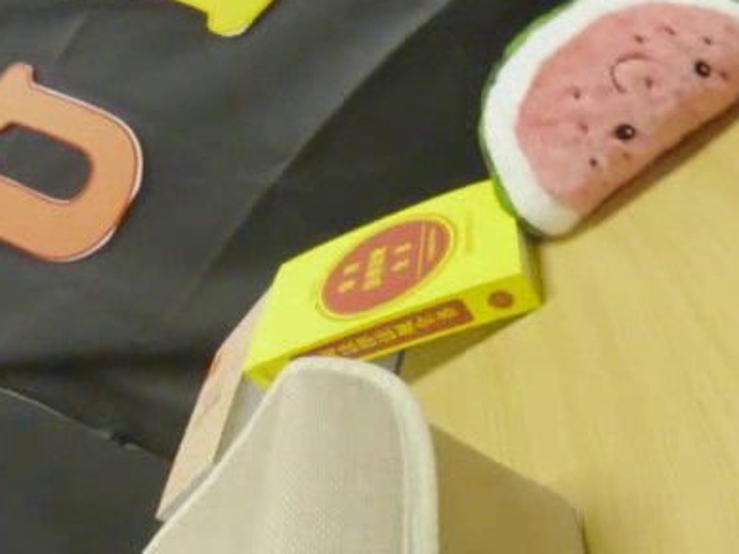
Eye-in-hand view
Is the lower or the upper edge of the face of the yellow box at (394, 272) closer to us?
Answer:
The lower edge.
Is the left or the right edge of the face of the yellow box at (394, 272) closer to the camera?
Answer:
The right edge.
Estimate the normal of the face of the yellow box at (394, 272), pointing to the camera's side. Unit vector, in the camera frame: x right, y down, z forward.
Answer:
(-0.55, -0.67, -0.50)
